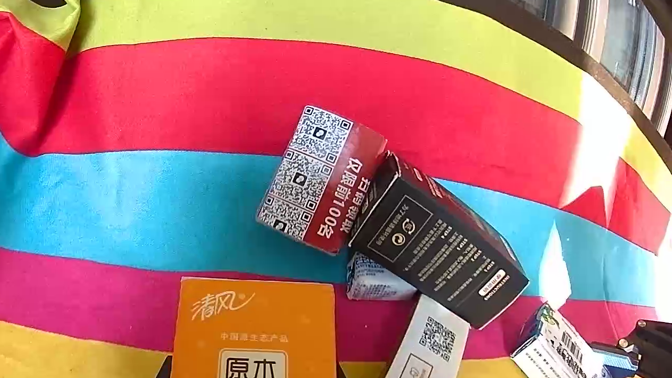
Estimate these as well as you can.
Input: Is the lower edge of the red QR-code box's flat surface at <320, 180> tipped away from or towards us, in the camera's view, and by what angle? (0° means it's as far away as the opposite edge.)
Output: 1 degree towards
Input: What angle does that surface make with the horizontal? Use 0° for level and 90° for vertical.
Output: 56 degrees
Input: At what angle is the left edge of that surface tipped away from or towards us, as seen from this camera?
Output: 3 degrees towards
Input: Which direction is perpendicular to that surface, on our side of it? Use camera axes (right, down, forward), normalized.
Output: (0.10, 0.01, -1.00)
